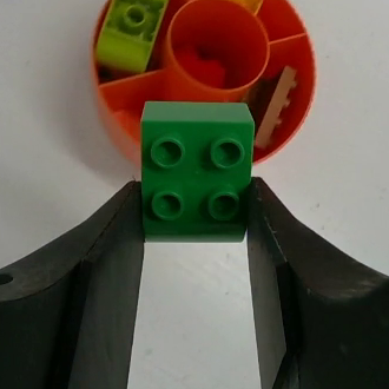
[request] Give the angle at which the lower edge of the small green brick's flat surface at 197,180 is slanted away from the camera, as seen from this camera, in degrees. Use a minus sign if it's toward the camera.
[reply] 18
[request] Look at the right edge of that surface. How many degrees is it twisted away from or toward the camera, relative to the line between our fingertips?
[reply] Away by 5°
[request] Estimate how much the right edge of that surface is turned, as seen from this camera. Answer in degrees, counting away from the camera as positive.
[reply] 3
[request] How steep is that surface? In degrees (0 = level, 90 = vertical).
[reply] 28°
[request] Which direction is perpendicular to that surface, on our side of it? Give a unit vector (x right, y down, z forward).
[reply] (0.04, 0.34, -0.94)
